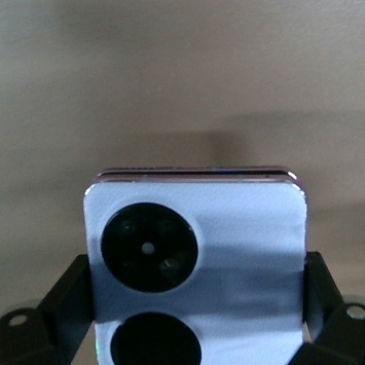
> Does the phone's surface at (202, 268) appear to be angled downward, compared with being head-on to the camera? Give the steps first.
Normal (right, down, forward): x=-0.13, y=0.31, z=-0.94
Result: yep
